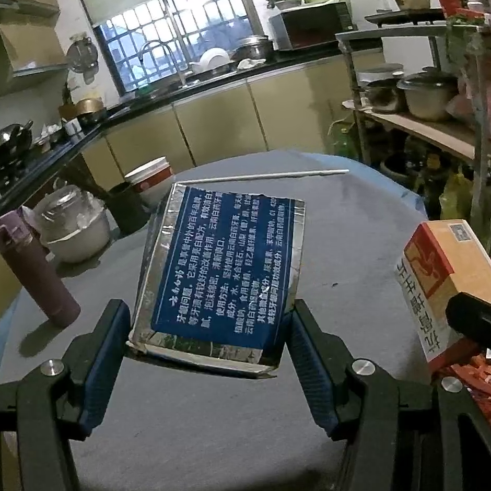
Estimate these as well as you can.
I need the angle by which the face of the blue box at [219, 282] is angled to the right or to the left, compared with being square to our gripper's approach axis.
1° left

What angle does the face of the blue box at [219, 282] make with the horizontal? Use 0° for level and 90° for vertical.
36°

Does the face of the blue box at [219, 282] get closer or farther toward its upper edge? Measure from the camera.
farther

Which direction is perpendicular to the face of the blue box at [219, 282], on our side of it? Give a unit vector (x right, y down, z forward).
[0.12, -0.43, -0.89]

